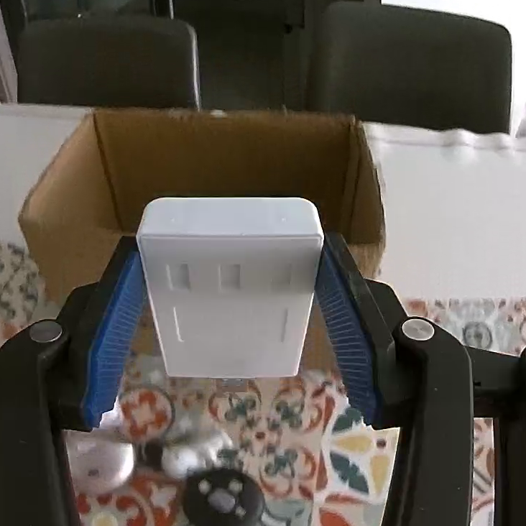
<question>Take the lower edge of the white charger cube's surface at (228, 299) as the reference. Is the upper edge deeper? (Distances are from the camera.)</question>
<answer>no</answer>
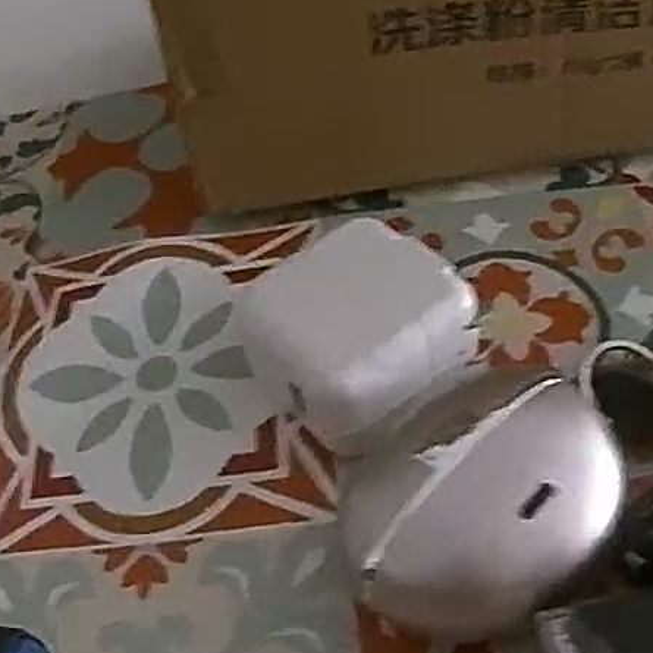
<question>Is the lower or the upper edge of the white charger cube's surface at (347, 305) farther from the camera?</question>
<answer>the upper edge</answer>
